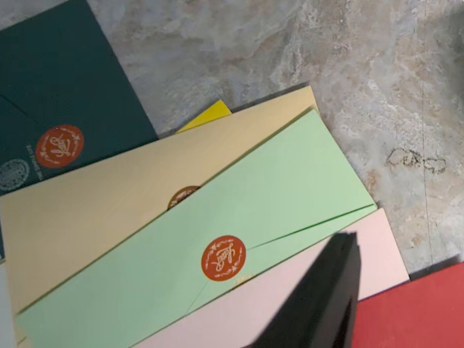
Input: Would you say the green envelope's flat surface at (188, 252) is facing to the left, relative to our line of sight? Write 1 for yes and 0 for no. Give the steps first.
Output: Normal (right, down, forward): [-0.35, 0.06, -0.94]
Result: 1
